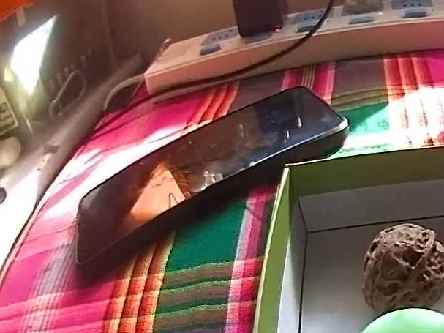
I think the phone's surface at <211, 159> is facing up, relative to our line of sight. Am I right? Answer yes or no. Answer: Yes
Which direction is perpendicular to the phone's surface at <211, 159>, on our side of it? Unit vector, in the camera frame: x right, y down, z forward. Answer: [-0.33, -0.80, -0.50]
